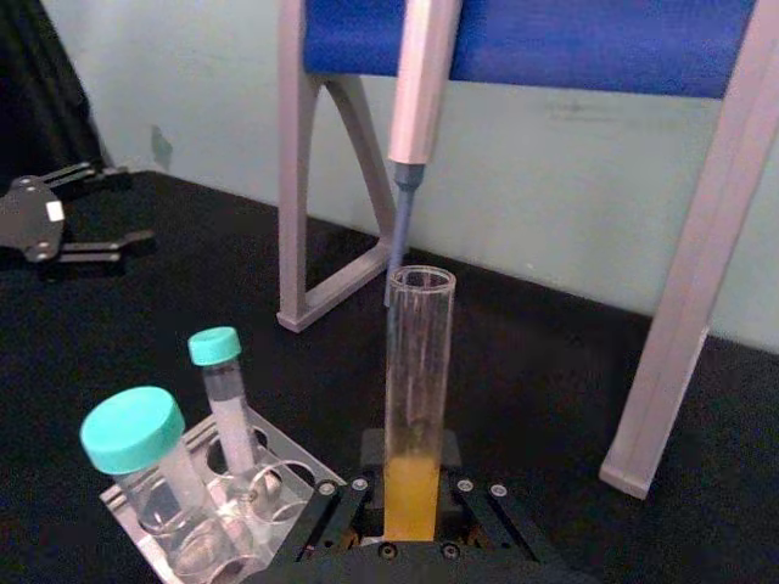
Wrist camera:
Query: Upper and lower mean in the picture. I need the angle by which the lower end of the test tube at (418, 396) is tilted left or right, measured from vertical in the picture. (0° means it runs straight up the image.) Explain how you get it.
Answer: Ends: lower (408, 541); upper (427, 266)
Result: Left by 4 degrees.
